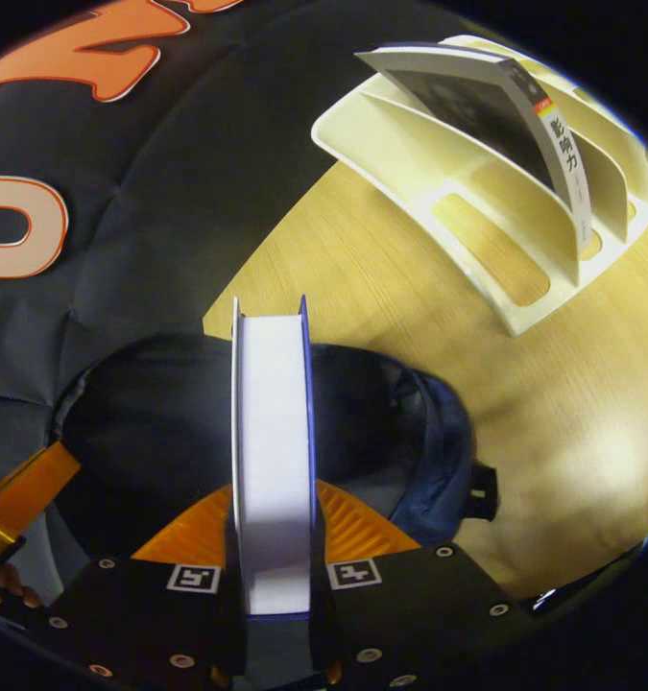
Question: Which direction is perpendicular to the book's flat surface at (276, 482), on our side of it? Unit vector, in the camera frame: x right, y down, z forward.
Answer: [0.16, -0.47, -0.87]

